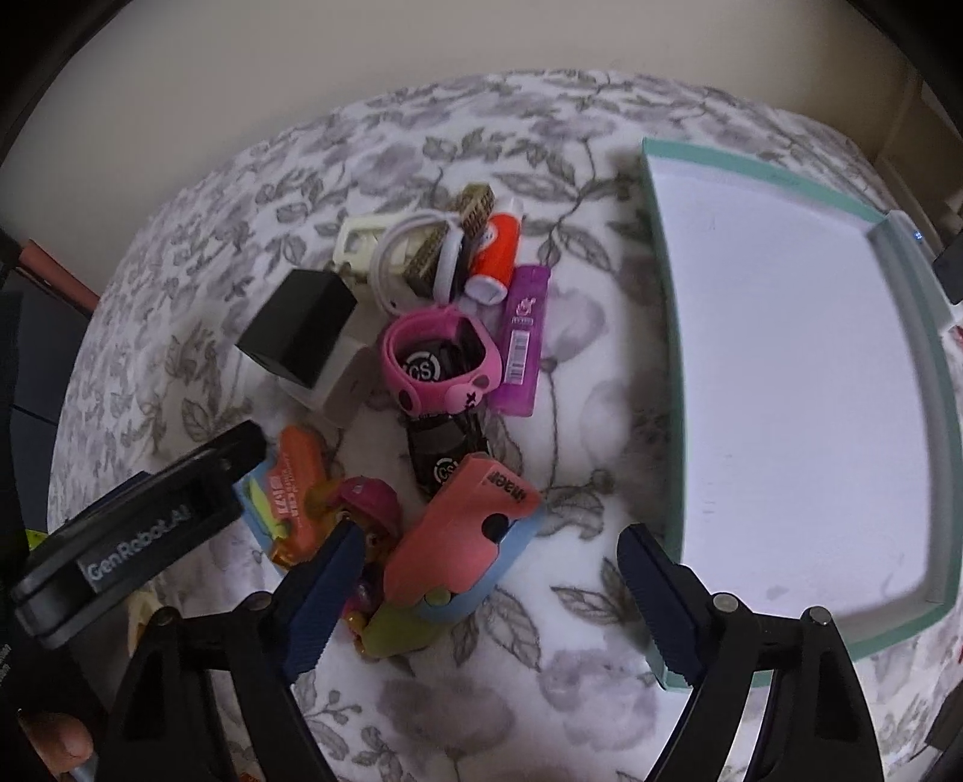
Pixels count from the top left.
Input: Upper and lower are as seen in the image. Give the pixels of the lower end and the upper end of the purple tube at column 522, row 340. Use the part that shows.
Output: column 514, row 416 and column 529, row 264
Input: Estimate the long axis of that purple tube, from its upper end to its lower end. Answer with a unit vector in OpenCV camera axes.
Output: x=-0.13, y=0.94, z=-0.33
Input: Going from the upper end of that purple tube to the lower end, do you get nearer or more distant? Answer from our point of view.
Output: Nearer
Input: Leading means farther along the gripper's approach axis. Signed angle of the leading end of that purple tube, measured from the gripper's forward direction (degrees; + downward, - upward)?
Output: -61
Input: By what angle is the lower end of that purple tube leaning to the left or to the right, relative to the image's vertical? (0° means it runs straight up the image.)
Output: Left by 6°
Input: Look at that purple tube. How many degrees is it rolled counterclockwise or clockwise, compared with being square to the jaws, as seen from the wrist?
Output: CW by 8°
